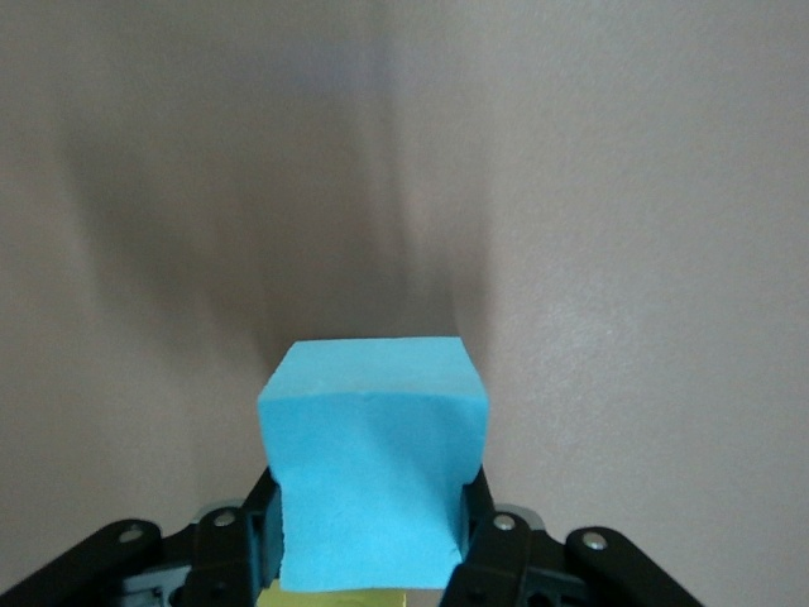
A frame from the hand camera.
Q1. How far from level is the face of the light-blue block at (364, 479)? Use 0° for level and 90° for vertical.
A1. 8 degrees

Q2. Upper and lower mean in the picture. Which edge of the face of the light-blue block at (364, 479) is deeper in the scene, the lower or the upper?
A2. lower

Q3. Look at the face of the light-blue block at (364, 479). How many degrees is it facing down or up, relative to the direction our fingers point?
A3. 6 degrees down

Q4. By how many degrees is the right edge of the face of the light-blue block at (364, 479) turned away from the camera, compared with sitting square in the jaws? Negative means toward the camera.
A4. 3

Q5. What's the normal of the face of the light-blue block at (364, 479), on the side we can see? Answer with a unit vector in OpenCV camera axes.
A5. x=0.04, y=0.17, z=-0.98

